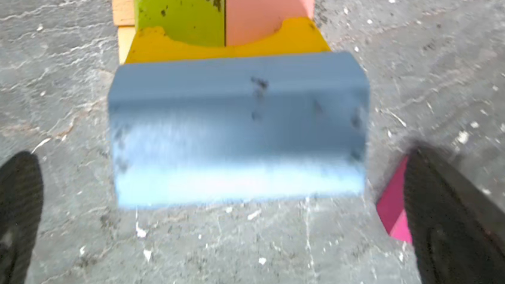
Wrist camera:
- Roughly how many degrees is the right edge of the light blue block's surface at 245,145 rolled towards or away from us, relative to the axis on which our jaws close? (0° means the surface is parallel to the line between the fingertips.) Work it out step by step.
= Normal (right, down, forward): x=0.12, y=0.60, z=-0.79
Line between the fingertips: x=1.00, y=-0.02, z=0.07
Result: 3° away from us.
